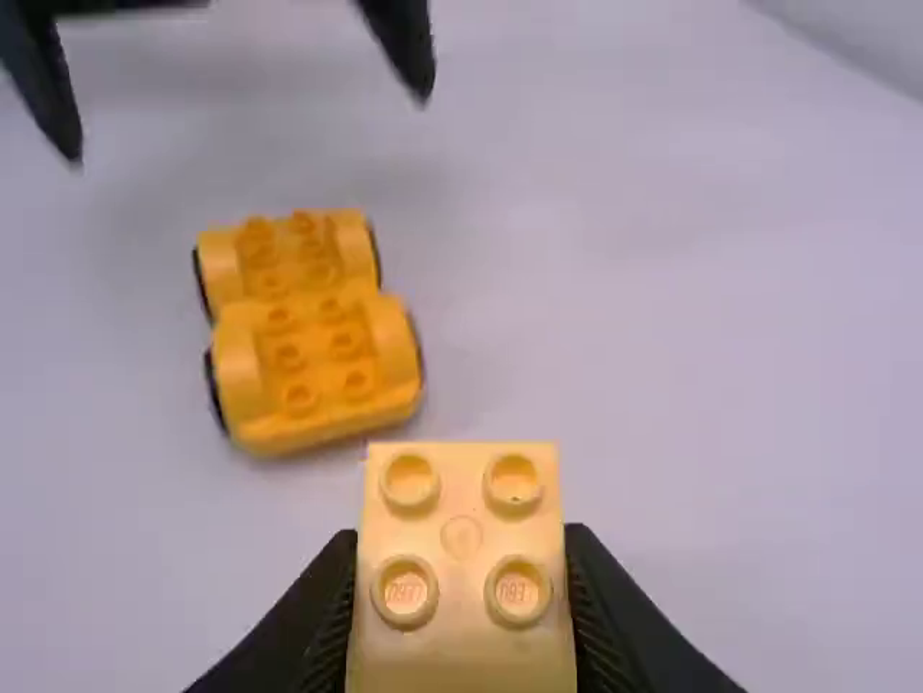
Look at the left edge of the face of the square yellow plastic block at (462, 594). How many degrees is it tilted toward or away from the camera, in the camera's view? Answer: toward the camera by 1°
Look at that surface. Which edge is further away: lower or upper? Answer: the upper edge
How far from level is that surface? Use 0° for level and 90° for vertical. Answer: 10°
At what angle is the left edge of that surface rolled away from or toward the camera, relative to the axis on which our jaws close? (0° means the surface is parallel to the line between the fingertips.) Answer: toward the camera by 2°
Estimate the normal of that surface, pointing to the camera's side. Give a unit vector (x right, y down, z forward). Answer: x=0.01, y=-0.55, z=-0.84
